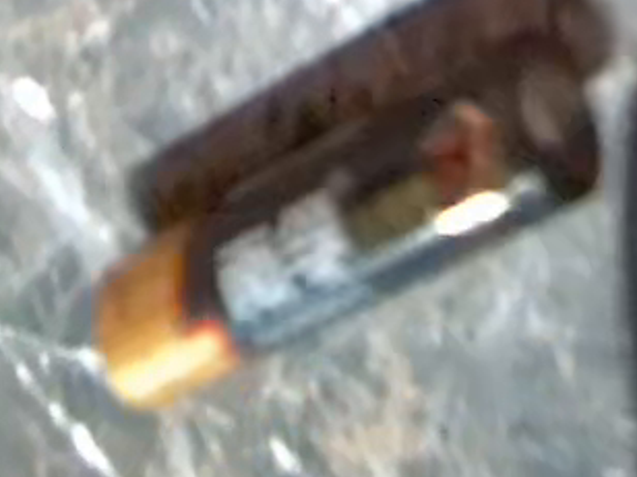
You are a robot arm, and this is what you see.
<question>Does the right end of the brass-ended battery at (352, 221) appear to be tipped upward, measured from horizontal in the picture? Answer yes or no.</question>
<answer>Yes</answer>
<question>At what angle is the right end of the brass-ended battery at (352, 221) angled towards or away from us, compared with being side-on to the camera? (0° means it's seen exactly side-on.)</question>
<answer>33° towards</answer>
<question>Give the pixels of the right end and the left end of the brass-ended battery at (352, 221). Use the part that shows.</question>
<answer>(588, 96) and (101, 354)</answer>
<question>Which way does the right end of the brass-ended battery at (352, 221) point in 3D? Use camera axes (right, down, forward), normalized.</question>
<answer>x=0.76, y=-0.33, z=-0.56</answer>
